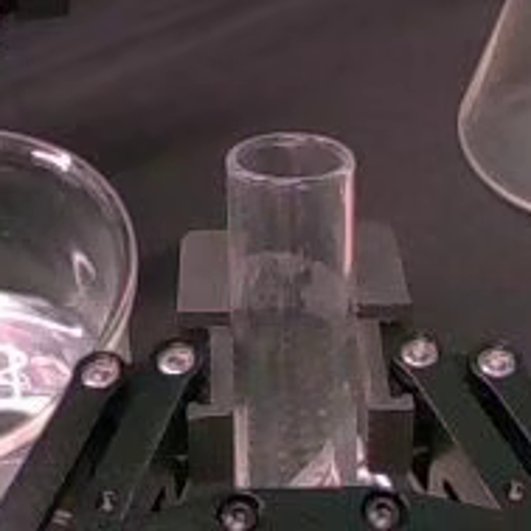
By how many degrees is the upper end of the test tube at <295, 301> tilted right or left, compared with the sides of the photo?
0 degrees

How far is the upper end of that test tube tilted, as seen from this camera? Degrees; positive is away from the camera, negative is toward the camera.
-18

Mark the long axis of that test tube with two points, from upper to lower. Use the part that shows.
<295, 133> and <294, 488>

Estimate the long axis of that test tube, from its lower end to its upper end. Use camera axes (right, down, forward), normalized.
[0.01, -0.96, -0.28]

